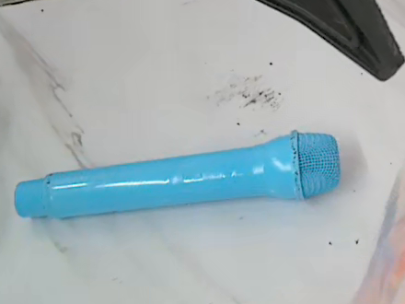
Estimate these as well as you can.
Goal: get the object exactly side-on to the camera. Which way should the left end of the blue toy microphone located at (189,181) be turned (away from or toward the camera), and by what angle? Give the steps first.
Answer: Ends: left (14,203); right (339,162)
Axis, right to left (right, down, forward): (-0.96, 0.11, 0.26)
Result: turn it toward the camera by 17 deg
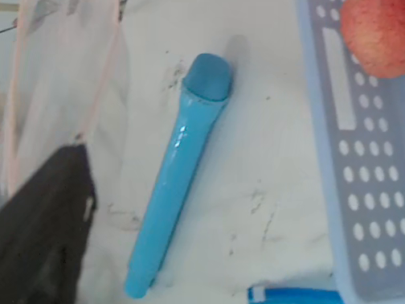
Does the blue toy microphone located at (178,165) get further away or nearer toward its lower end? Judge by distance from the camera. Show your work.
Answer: Ends: lower (133,298); upper (216,55)
Axis, upper to lower (right, down, forward): (-0.31, 0.81, 0.50)
Result: further away
